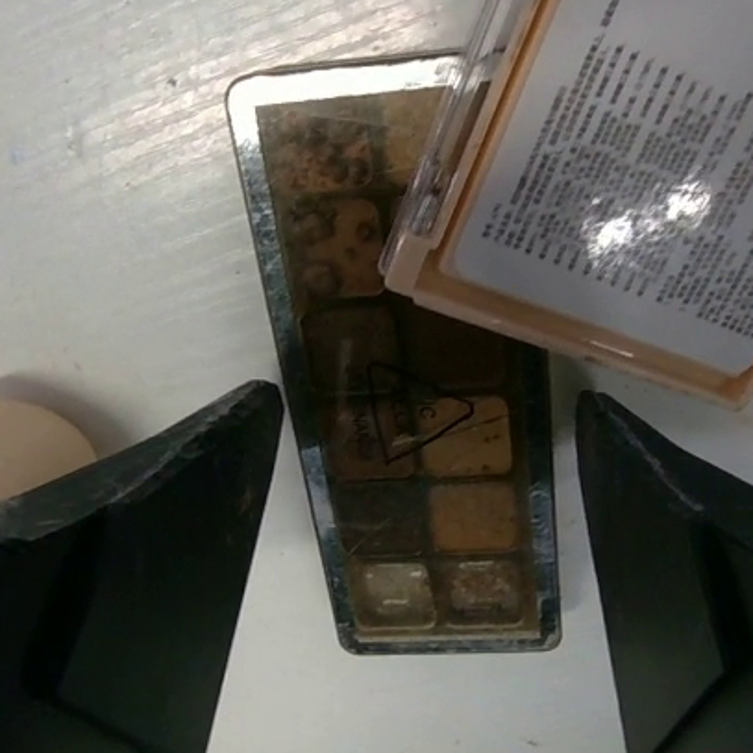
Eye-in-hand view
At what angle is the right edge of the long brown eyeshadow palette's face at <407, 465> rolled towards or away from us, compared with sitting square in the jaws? 4 degrees towards us.
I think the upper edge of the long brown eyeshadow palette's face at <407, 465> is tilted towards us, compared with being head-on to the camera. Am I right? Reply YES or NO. YES
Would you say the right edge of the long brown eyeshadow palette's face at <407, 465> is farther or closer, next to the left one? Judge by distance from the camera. Closer.
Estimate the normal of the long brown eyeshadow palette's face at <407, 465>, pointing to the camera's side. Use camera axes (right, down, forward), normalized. [-0.17, 0.45, -0.88]
